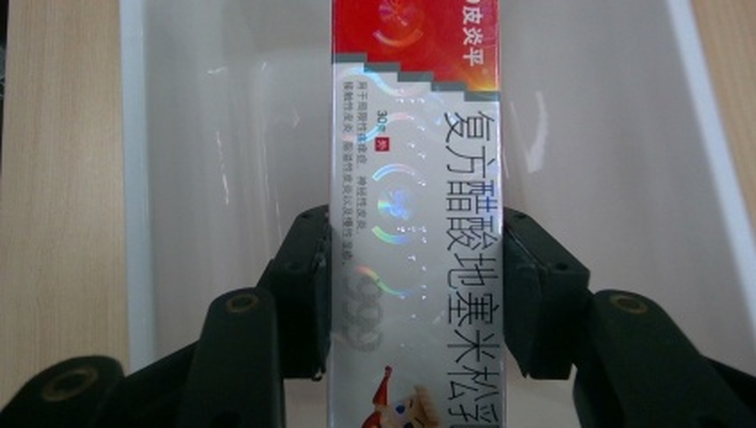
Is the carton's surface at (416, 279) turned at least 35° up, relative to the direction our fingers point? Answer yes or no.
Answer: No
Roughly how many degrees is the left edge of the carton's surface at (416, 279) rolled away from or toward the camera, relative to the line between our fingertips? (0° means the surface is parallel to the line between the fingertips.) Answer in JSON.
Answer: {"direction": "away", "degrees": 3}
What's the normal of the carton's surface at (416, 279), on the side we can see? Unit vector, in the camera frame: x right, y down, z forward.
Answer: (-0.04, -0.09, -0.99)
